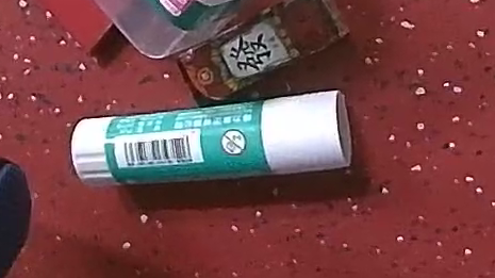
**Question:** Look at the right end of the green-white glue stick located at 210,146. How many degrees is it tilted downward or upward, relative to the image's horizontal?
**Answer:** 5 degrees up

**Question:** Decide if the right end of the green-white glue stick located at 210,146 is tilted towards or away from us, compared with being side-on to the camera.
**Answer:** towards

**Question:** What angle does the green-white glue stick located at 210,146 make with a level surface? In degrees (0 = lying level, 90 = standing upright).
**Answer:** 1 degree

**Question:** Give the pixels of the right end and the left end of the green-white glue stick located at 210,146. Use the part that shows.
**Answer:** 352,131 and 69,156

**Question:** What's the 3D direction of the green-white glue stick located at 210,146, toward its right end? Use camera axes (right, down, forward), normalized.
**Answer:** [0.95, -0.10, -0.29]

